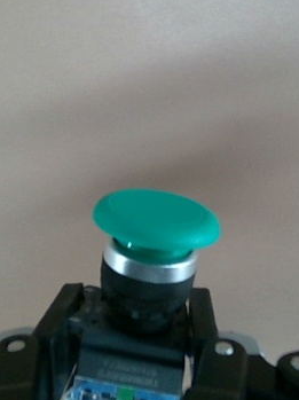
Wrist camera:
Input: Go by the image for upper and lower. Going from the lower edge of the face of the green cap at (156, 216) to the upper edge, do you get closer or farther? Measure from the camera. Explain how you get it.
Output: Normal (right, down, forward): (0.07, -0.90, -0.44)
Result: Farther
